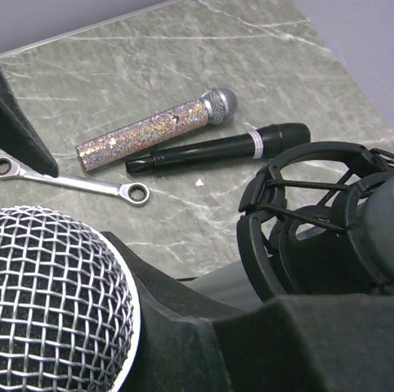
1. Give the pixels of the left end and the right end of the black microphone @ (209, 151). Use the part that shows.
(125, 165) and (310, 134)
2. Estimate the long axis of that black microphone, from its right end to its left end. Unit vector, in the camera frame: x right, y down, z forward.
x=-0.96, y=0.16, z=-0.21
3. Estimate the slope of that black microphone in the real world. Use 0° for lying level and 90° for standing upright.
5°
